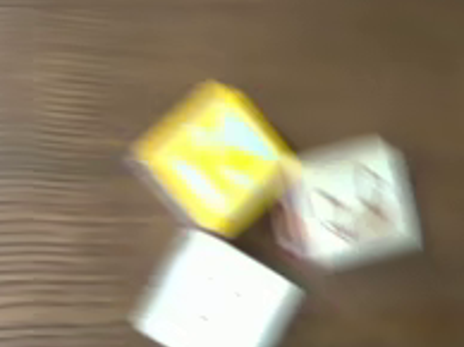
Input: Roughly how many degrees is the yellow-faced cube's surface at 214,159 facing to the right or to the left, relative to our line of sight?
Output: Right by 10°.
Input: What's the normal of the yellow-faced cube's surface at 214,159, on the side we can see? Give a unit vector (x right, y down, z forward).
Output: [0.19, -0.09, -0.98]
